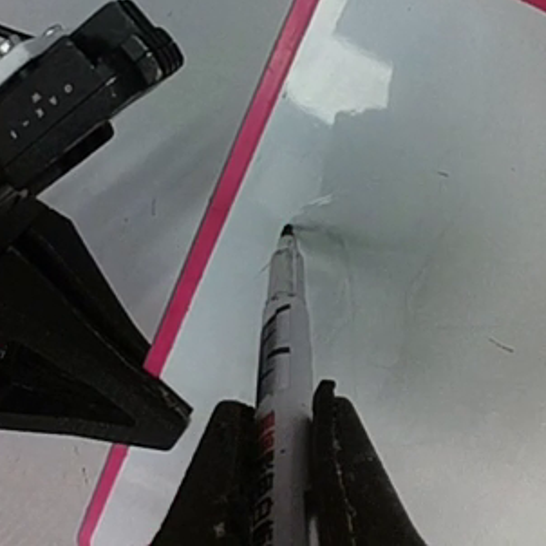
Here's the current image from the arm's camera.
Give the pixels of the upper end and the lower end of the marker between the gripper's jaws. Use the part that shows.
column 287, row 226 and column 282, row 545
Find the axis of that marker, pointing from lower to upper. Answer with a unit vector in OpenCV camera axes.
(0.03, -0.46, 0.89)
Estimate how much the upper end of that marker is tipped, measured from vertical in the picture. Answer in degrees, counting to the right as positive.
1
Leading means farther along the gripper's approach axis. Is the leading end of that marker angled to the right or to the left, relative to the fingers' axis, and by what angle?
1° to the right
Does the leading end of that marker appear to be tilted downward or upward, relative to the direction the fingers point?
Downward
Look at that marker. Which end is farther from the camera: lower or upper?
The upper end
